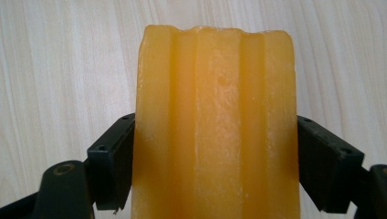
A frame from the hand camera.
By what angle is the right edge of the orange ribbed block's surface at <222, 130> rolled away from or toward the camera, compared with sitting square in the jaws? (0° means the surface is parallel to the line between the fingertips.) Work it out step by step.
Normal (right, down, forward): (-0.02, -0.10, -0.99)
Line between the fingertips: (1.00, 0.01, 0.01)
Result: Toward the camera by 2 deg.
